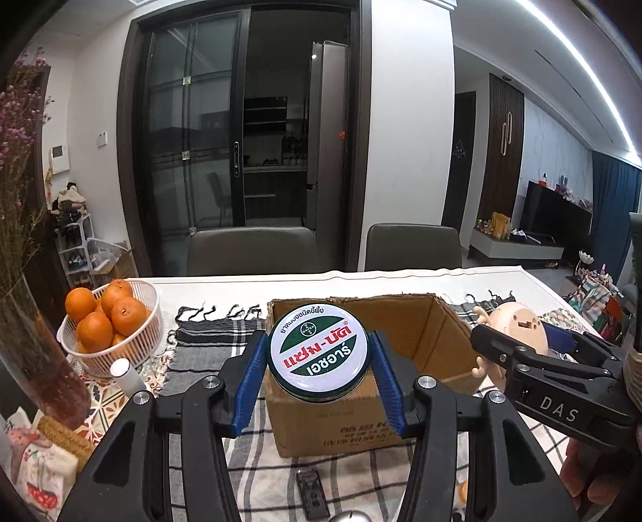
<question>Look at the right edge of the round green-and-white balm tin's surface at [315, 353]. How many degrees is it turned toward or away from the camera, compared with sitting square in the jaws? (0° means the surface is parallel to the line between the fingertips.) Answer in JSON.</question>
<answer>{"direction": "toward", "degrees": 4}</answer>
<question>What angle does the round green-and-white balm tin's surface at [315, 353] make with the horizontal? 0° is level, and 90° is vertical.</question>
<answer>24 degrees</answer>
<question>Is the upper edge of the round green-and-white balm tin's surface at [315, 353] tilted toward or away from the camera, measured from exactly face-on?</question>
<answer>away</answer>
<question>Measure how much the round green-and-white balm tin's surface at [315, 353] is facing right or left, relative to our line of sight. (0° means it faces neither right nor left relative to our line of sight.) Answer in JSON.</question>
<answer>{"direction": "left", "degrees": 4}</answer>
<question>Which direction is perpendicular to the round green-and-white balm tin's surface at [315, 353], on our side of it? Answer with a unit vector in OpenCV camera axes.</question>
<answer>(-0.04, -0.66, -0.75)</answer>
